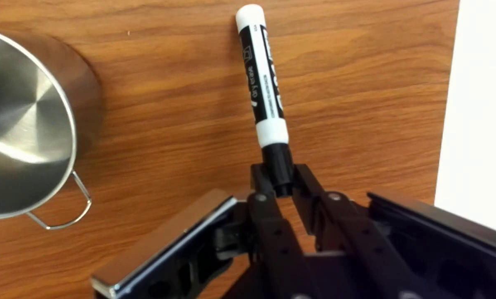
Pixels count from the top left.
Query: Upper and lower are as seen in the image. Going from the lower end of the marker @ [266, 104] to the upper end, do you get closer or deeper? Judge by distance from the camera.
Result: deeper
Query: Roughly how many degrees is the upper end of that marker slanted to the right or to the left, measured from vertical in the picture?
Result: to the left by 11°
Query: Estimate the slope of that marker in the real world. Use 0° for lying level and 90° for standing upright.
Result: 33°
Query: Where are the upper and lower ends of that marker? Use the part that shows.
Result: [247, 4] and [284, 196]
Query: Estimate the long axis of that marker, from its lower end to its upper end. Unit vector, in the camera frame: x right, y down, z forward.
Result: [-0.17, -0.96, 0.21]
